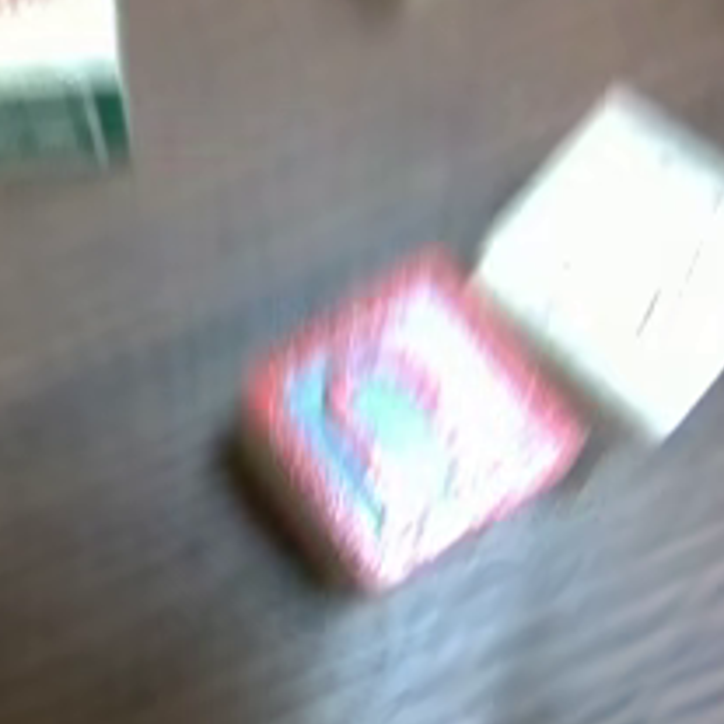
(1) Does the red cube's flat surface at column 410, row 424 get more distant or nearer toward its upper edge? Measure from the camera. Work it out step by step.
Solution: Normal (right, down, forward): (0.07, -0.31, -0.95)
Result: More distant.
